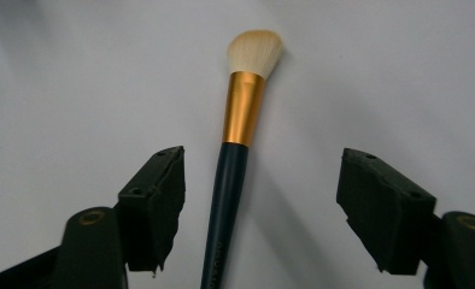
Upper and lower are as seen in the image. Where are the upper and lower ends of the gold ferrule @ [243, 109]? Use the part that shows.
[249, 72] and [237, 144]
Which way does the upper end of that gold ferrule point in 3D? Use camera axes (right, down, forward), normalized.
(0.16, -0.97, 0.18)
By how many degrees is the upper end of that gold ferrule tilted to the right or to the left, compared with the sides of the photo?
Right by 9°
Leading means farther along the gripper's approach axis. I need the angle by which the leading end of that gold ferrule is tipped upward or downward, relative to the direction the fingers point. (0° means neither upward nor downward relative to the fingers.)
Up by 63°
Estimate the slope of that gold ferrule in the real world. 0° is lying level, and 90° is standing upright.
3°
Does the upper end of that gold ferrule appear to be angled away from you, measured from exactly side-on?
Yes
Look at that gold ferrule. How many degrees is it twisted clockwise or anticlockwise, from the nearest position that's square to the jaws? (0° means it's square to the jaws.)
Clockwise by 10°
